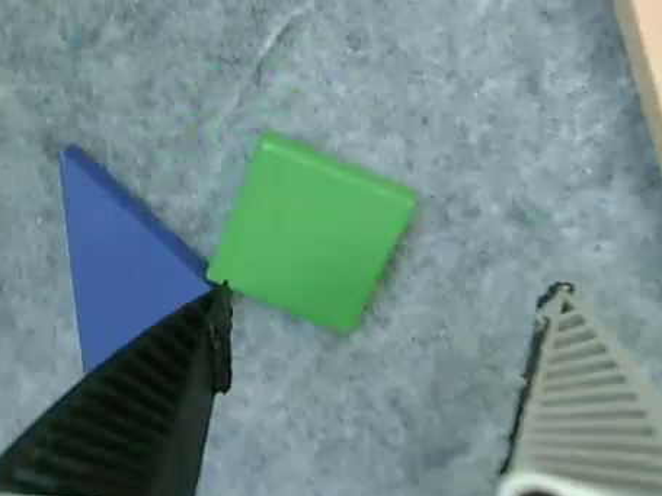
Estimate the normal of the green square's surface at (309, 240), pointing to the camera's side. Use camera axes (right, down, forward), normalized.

[-0.02, 0.39, -0.92]

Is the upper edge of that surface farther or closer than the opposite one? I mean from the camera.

Closer.

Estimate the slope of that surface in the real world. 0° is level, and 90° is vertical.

2 deg.

